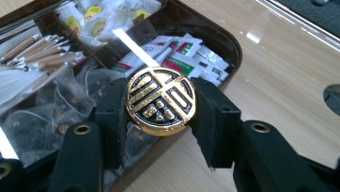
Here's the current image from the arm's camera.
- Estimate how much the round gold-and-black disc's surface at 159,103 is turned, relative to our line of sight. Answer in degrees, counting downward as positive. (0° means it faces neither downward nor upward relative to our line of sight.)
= -21
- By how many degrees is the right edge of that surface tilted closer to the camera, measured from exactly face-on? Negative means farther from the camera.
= -1
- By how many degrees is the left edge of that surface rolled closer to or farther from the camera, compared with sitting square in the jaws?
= Farther from the camera by 4°
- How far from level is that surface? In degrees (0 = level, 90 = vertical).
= 4°
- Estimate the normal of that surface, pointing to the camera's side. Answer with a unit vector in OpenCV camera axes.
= (0.06, -0.40, -0.92)
